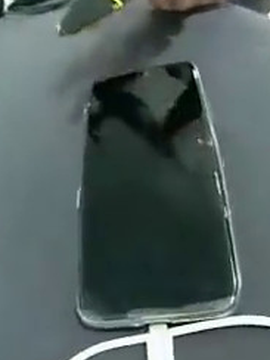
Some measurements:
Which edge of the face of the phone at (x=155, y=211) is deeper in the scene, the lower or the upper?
Upper.
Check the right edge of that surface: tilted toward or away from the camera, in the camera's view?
Toward.
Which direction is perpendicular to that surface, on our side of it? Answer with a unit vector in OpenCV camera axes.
[-0.26, -0.53, -0.80]
